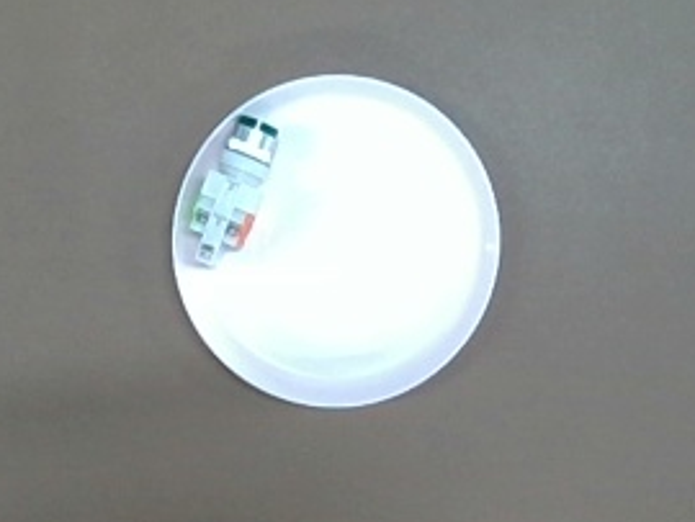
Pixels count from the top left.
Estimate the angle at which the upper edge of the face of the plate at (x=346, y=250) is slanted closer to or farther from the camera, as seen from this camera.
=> 0 deg.
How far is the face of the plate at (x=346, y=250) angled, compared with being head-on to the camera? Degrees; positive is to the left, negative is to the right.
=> -1
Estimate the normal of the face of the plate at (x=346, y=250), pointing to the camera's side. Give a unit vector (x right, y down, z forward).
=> (0.02, 0.01, -1.00)
